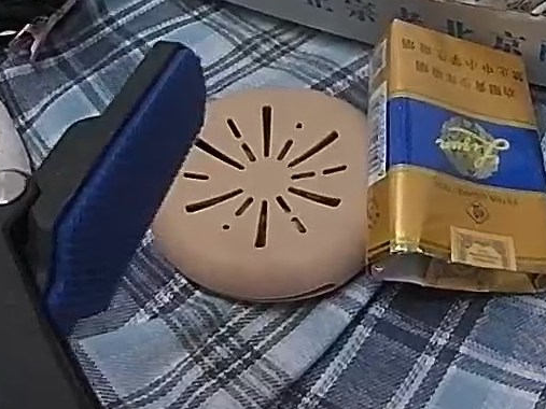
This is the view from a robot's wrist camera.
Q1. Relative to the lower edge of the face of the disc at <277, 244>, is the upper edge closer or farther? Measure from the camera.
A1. farther

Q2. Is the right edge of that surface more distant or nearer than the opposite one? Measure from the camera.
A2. nearer

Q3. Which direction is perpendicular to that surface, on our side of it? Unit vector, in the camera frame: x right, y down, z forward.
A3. (-0.27, -0.51, -0.82)

